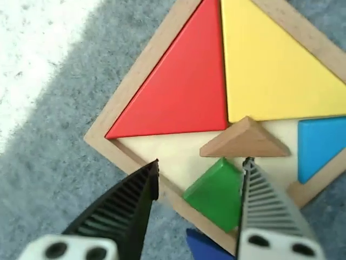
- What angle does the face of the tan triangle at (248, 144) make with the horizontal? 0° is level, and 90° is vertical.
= 25°
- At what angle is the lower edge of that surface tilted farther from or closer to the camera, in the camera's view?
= 45° farther
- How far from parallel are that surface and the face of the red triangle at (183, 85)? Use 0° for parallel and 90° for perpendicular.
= 27°
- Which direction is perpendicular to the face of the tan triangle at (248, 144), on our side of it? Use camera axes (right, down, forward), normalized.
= x=-0.10, y=0.65, z=-0.75
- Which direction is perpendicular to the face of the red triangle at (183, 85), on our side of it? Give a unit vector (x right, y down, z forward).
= x=-0.16, y=0.24, z=-0.96
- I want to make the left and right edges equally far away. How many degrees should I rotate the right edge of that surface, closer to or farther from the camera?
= turn it 7° farther from the camera
